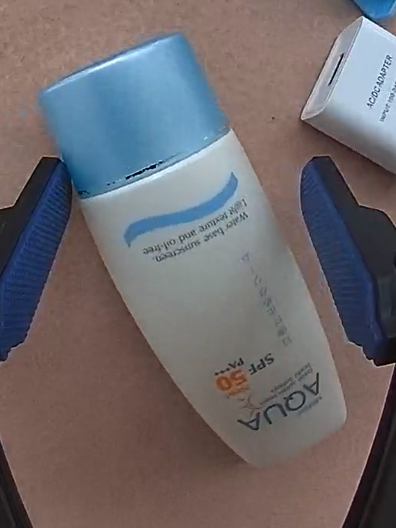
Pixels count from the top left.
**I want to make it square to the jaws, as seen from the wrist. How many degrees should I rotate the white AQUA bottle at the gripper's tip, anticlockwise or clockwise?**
turn it clockwise by 26 degrees

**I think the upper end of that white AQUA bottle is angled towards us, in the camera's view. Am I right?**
yep

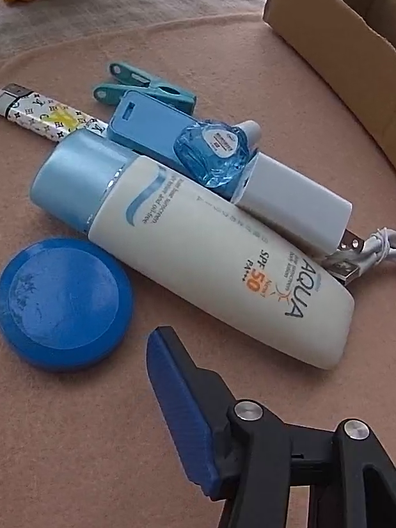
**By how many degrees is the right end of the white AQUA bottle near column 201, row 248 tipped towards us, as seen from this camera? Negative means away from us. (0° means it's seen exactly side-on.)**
-5

